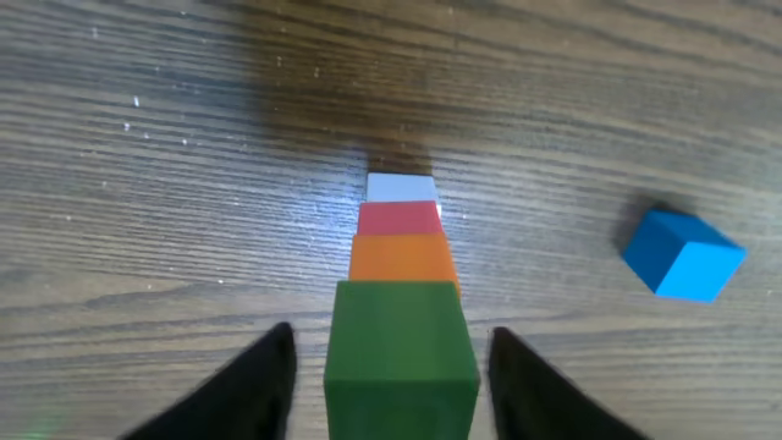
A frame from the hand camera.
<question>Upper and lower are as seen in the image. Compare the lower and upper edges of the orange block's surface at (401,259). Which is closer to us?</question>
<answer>The lower edge</answer>
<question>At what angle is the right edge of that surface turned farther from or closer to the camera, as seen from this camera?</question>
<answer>Farther from the camera by 1°</answer>
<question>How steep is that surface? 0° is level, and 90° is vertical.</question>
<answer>90°</answer>
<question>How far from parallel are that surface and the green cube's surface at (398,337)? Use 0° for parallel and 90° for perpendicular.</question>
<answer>1°</answer>
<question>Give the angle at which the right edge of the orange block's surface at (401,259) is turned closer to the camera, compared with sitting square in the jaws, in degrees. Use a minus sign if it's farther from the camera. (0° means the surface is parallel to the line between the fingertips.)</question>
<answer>-2</answer>
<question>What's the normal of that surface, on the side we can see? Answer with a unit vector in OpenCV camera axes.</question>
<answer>(-0.01, -0.89, -0.46)</answer>
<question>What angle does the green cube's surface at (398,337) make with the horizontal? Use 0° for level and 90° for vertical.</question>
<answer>89°</answer>
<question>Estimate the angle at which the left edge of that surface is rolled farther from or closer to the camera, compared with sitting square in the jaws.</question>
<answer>Closer to the camera by 3°</answer>
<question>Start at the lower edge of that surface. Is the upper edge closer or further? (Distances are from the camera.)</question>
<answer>Further</answer>
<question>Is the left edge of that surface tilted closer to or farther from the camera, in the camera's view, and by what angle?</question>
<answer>Closer to the camera by 3°</answer>
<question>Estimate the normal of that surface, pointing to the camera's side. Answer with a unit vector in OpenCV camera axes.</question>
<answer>(0.02, -0.89, -0.46)</answer>
